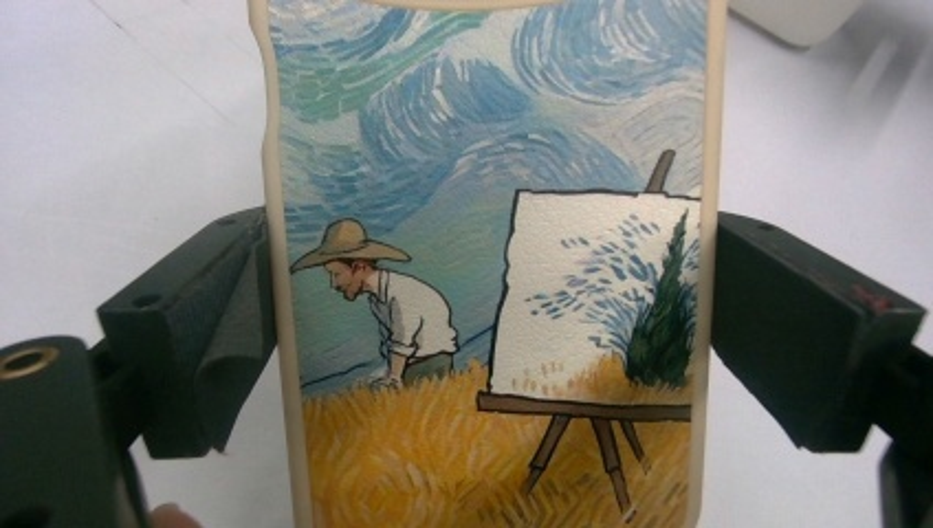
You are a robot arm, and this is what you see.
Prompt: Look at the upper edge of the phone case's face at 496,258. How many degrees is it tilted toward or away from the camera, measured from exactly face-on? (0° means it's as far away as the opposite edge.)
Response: 4° toward

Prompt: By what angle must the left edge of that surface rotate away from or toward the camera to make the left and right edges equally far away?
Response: turn it 5° away from the camera

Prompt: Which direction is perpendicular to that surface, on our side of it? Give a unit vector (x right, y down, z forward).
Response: [0.02, 0.09, -1.00]

